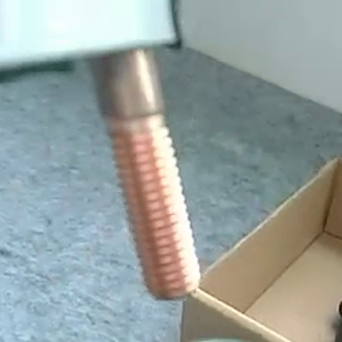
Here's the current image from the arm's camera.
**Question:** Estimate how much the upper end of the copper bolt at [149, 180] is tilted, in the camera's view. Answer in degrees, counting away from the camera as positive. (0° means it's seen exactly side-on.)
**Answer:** -11

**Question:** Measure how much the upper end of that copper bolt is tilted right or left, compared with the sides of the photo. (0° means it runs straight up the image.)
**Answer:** 13 deg left

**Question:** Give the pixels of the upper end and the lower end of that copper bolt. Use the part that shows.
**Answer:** [119, 52] and [177, 298]

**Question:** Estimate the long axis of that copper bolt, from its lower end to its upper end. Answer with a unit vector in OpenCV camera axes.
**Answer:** (-0.20, -0.96, -0.17)

